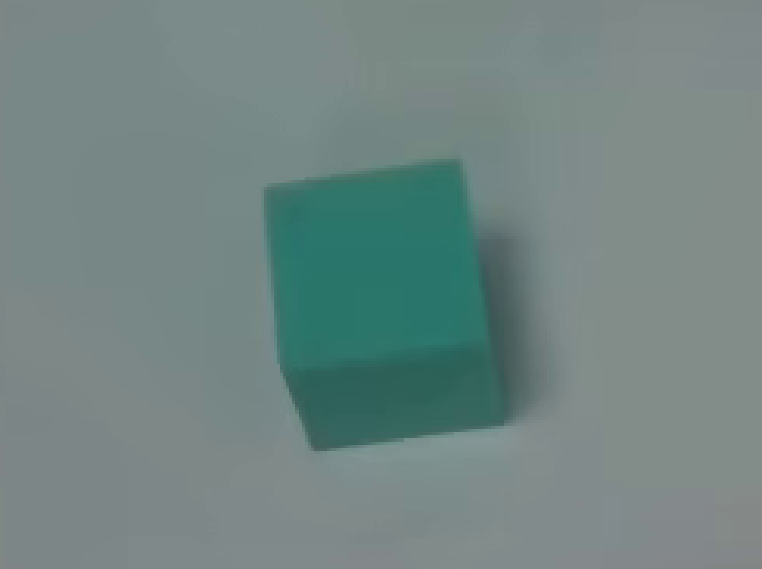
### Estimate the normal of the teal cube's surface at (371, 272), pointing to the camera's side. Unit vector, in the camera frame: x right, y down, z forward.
x=-0.12, y=-0.50, z=-0.86

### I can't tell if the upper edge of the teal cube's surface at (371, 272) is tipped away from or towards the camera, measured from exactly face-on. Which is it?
Away

